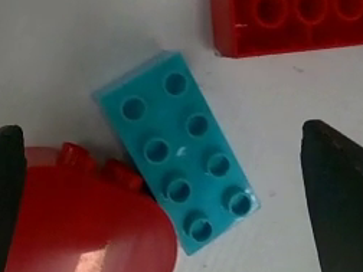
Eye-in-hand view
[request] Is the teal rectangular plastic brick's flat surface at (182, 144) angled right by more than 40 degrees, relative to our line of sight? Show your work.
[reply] Normal (right, down, forward): (0.35, 0.17, -0.92)
Result: No
